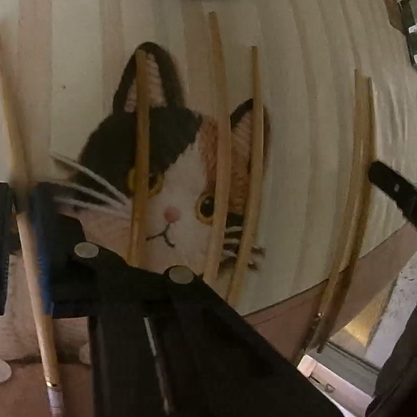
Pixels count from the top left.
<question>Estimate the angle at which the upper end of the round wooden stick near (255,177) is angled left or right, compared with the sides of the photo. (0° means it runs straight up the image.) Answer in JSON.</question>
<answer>{"direction": "right", "degrees": 5}</answer>
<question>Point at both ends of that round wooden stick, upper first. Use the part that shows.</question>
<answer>(252,46) and (231,306)</answer>
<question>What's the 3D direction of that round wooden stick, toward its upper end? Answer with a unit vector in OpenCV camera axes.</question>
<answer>[0.09, -0.98, -0.16]</answer>
